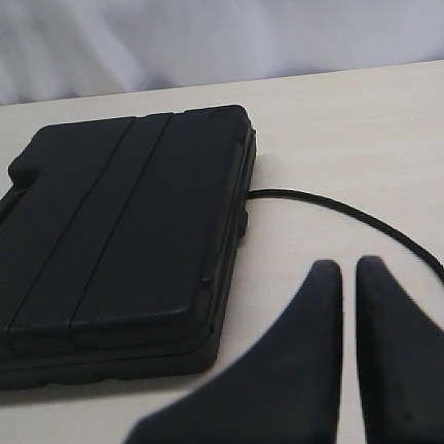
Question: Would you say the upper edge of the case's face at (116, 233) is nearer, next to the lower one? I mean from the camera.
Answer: no

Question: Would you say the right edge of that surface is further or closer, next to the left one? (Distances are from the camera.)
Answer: closer

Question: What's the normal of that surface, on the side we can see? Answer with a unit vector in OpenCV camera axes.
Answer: x=-0.23, y=-0.77, z=-0.60

